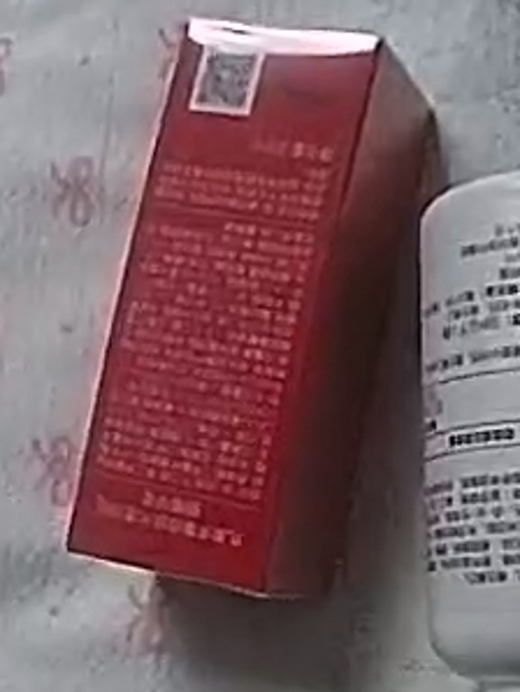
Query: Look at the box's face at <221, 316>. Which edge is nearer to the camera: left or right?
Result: The right edge
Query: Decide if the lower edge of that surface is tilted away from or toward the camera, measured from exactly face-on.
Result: Toward
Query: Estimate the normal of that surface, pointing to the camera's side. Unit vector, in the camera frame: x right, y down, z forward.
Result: x=-0.34, y=-0.16, z=-0.93
